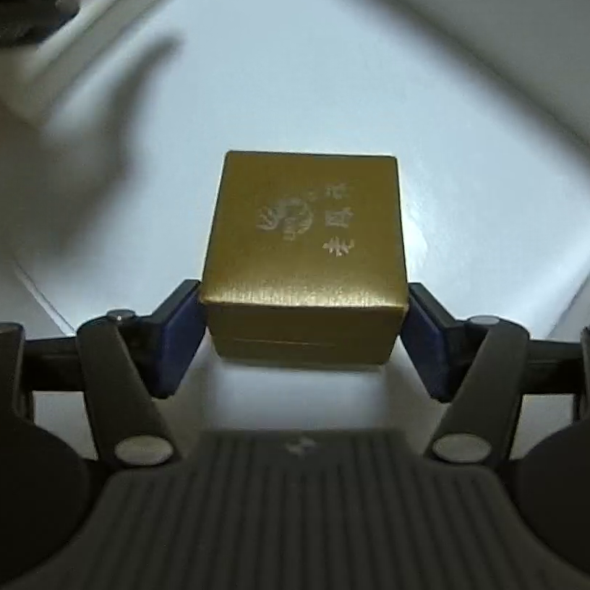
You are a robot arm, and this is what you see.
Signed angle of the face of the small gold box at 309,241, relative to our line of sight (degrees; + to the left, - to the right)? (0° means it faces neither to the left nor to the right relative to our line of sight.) 0
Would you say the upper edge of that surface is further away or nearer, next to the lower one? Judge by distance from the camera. Further away.
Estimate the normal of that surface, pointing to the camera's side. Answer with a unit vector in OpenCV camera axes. x=-0.02, y=-0.40, z=-0.92
